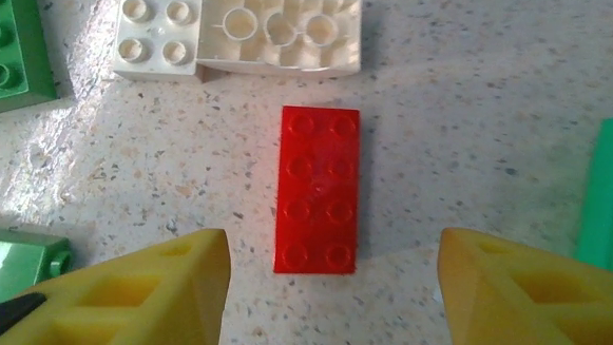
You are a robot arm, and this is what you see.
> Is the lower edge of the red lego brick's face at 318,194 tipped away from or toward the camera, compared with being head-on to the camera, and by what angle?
Away from the camera by 5°.
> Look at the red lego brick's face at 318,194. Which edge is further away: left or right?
The right edge.
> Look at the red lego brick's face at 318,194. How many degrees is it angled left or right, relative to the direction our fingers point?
Right by 14°.
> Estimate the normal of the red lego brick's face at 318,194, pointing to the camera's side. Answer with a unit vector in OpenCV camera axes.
(0.15, 0.03, -0.99)
